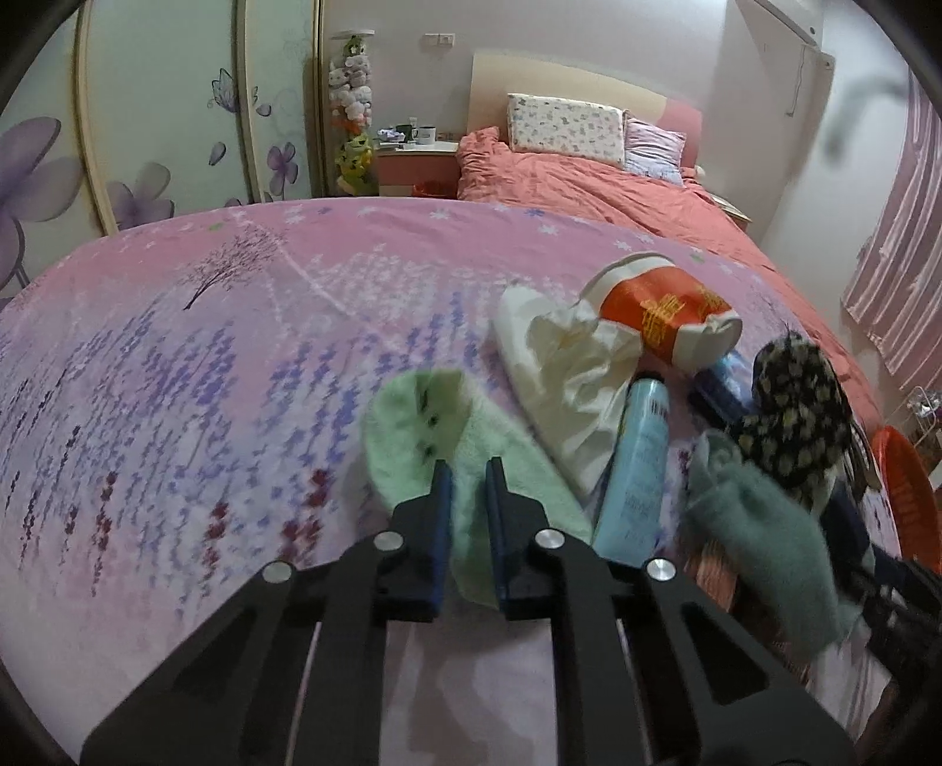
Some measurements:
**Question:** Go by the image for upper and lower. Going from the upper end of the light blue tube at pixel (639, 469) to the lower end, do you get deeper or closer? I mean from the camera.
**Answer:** closer

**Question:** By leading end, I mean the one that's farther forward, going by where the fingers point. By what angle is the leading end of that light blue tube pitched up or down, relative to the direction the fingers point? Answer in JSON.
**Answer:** {"direction": "up", "degrees": 39}

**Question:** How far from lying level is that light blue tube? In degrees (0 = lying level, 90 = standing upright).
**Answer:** 6 degrees

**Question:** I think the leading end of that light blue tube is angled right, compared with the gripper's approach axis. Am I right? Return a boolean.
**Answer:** true

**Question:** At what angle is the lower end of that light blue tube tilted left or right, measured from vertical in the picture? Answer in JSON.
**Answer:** {"direction": "left", "degrees": 8}

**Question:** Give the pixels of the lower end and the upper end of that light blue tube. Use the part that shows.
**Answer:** (620, 564) and (649, 372)

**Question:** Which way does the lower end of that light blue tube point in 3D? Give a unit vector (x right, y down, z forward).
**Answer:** (-0.36, 0.75, -0.56)

